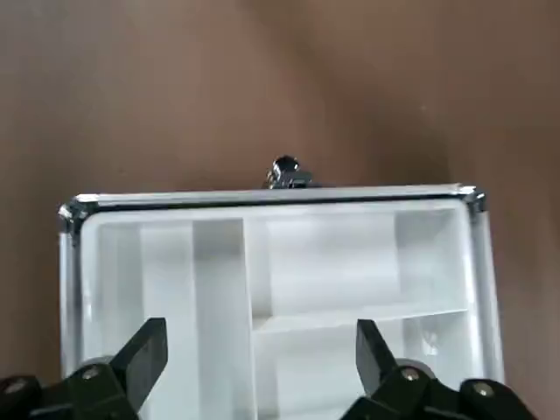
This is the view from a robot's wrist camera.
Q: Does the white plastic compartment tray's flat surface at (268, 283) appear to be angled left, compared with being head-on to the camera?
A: No
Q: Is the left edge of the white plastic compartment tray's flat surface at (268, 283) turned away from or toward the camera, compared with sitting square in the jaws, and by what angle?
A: Toward the camera by 12°
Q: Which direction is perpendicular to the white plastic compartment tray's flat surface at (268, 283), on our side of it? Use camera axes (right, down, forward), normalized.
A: (0.19, -0.08, -0.98)
